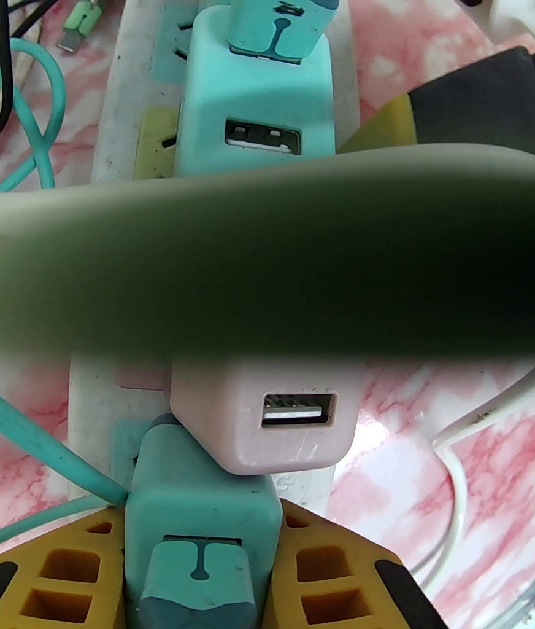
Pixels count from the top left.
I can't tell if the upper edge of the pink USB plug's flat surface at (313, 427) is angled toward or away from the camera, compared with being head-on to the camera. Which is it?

toward

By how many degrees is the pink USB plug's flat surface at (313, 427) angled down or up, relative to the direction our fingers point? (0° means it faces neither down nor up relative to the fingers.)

23 degrees up

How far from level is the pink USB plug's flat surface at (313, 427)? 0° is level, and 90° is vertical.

5 degrees

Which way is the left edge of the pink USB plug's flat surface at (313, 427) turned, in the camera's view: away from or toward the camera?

toward

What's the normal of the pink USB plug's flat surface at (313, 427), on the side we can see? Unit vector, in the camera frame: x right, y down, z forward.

(0.22, 0.07, -0.97)

